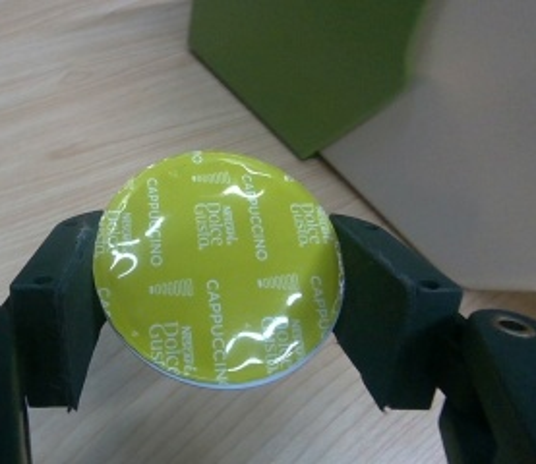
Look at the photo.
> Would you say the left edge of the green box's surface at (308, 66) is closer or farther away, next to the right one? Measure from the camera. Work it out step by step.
Normal (right, down, forward): (-0.76, 0.37, -0.54)
Result: farther away
